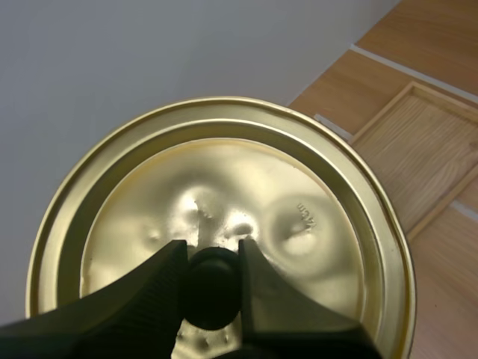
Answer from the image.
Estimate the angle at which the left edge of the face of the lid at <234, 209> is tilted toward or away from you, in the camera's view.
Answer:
Away by 6°
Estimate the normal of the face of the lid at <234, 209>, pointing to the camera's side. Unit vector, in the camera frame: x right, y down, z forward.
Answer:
x=-0.10, y=-0.15, z=-0.98
